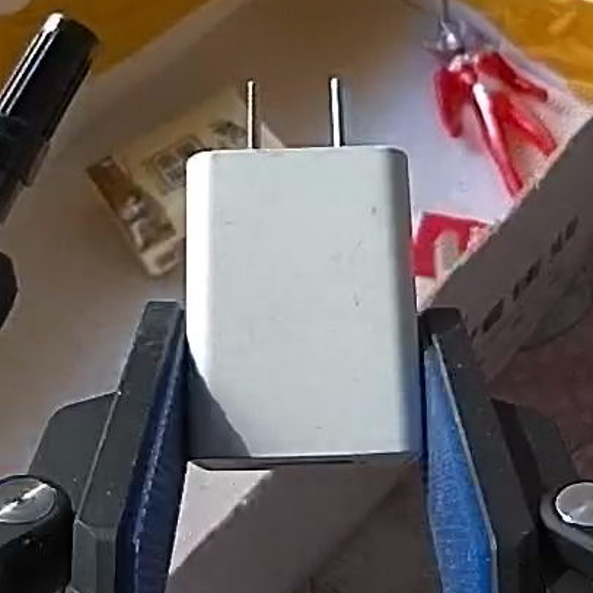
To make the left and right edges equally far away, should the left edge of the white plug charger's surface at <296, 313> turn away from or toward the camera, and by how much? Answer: turn it 1 deg away from the camera
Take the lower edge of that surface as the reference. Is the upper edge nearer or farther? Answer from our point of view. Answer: farther
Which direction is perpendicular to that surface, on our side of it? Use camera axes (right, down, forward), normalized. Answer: x=0.01, y=-0.17, z=-0.98
